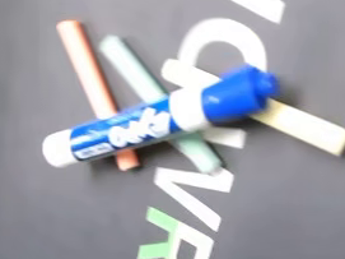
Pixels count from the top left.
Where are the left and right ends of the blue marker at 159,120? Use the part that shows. 43,154 and 278,83
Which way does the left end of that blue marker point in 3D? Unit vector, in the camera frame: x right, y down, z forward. x=-0.82, y=0.23, z=0.53
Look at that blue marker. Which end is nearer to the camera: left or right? the right end
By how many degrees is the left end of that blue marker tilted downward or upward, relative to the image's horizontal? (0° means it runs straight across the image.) 17 deg downward
